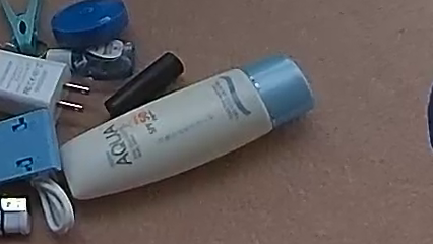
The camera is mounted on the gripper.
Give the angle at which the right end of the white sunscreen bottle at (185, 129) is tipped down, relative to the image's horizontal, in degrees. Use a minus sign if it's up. -23
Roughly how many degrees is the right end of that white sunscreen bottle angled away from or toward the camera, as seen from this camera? away by 7 degrees
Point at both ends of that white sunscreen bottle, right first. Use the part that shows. (304, 75) and (63, 176)
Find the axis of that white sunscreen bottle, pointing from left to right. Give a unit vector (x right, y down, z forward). x=0.90, y=-0.40, z=0.17
